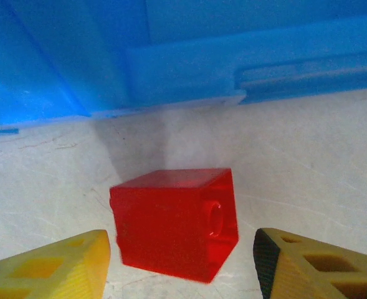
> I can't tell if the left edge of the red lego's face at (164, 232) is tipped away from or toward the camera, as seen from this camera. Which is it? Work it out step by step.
Normal (right, down, forward): x=-0.37, y=0.10, z=-0.92
Result: Away
